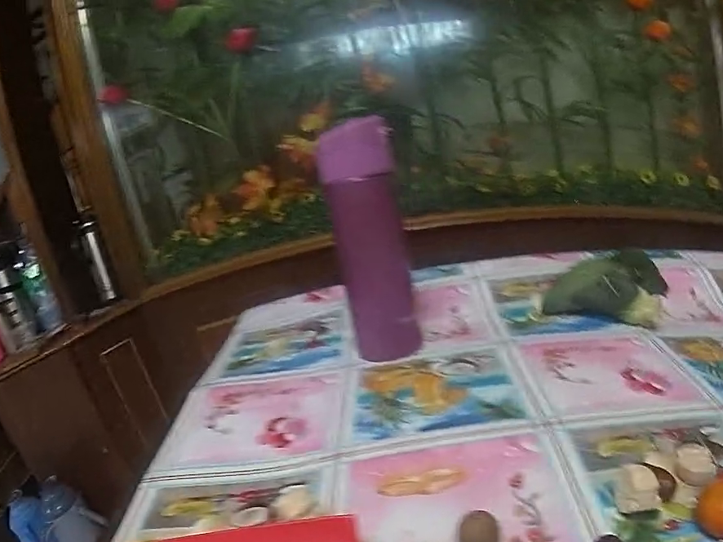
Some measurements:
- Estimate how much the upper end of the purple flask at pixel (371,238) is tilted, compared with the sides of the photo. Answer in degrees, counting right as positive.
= -11
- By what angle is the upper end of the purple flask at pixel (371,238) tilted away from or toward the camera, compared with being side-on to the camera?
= Toward the camera by 12°.
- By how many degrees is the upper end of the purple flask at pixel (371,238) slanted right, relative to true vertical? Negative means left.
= 1
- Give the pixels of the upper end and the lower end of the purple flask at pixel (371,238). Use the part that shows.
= (348,119) and (394,359)
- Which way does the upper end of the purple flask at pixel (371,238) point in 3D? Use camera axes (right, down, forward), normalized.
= [-0.19, -0.95, -0.26]
